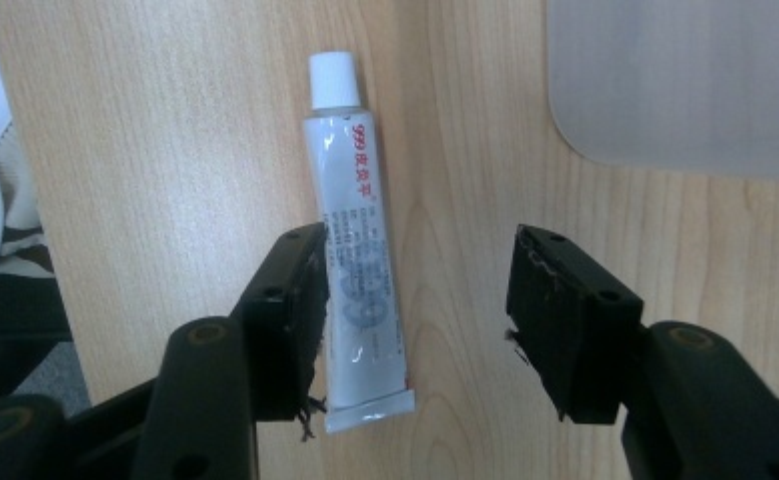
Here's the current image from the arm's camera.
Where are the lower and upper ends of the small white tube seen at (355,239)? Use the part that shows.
(376,427) and (334,52)
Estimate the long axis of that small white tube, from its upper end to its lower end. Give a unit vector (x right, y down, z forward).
[0.08, 0.95, 0.30]
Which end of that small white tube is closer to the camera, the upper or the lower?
Upper.
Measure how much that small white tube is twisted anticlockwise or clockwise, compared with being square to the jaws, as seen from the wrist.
Anticlockwise by 6°.
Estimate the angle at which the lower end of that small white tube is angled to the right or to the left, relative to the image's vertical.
Right by 6°.
